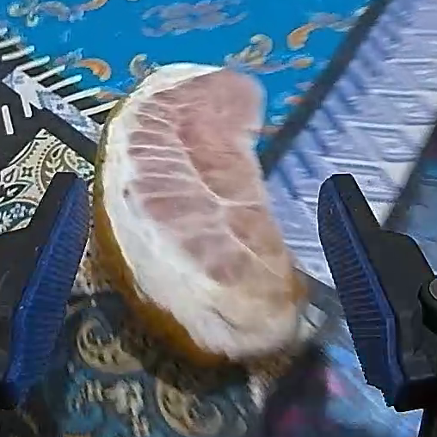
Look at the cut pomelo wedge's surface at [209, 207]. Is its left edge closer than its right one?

Yes

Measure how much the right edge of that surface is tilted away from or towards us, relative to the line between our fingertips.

Away from us by 16 deg

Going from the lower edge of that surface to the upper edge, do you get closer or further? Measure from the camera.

Further

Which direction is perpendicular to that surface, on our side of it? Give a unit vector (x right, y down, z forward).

x=0.30, y=-0.61, z=-0.73

